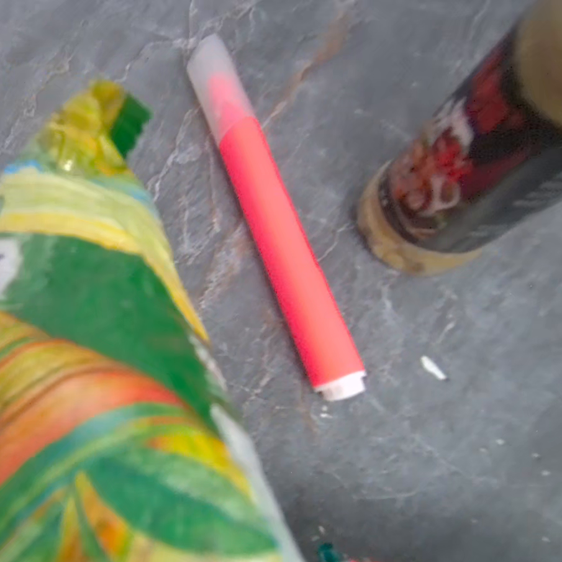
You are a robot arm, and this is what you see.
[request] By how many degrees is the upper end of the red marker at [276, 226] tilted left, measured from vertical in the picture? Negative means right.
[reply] 23
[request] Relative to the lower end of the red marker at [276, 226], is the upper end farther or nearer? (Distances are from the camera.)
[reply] farther
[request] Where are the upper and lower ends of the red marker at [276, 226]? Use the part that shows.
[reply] [199, 42] and [347, 398]
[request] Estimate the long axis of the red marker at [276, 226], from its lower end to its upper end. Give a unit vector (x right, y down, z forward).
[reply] (-0.39, -0.89, 0.24)
